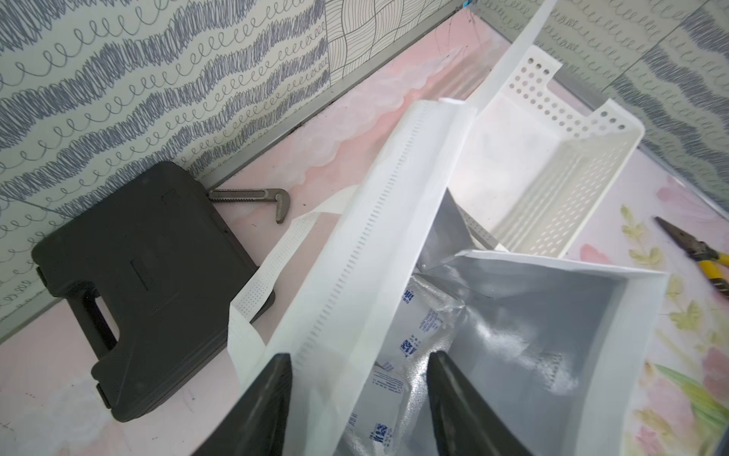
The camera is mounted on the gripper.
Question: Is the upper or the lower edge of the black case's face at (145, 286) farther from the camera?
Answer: the upper edge

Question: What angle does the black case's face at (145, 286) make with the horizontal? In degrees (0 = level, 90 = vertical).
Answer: 0 degrees

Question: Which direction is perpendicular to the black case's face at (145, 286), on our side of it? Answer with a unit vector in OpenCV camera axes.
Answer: [0.06, -0.27, -0.96]

